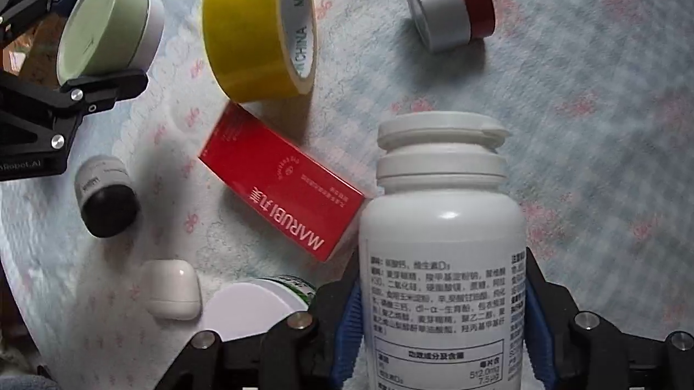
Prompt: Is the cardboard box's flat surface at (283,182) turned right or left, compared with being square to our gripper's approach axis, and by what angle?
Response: Right by 2°

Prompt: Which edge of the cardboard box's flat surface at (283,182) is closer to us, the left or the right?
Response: The right edge

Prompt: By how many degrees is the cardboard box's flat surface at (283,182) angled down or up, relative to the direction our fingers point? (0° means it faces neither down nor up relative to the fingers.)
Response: Up by 21°

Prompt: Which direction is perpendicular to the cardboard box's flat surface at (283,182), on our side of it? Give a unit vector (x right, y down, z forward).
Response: x=-0.24, y=-0.04, z=-0.97

